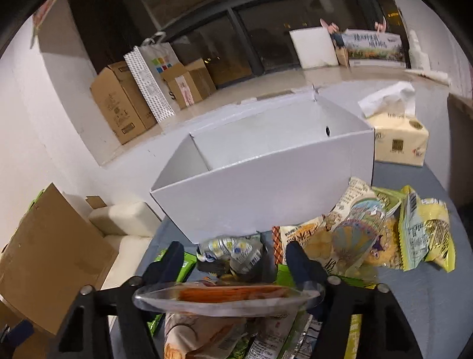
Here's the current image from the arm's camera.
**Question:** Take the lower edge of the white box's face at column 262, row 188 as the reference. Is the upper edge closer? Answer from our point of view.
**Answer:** Yes.

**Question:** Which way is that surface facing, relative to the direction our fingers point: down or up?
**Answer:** Down.

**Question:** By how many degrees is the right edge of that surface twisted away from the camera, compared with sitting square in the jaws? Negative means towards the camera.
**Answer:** -3

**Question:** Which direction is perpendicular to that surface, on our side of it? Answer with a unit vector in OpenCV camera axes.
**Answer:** x=-0.04, y=0.59, z=-0.81

